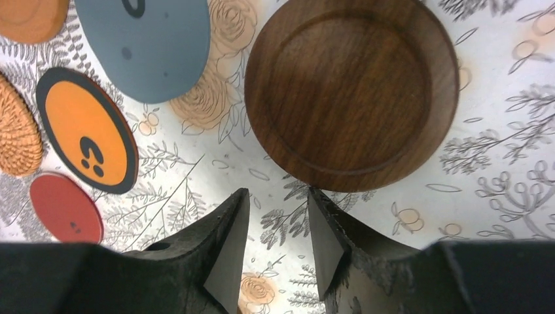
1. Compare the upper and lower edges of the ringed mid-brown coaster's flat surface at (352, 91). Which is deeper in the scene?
The lower edge.
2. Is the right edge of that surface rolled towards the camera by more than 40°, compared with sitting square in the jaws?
No.
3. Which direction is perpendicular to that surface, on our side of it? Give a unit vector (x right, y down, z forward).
x=-0.34, y=0.38, z=-0.86
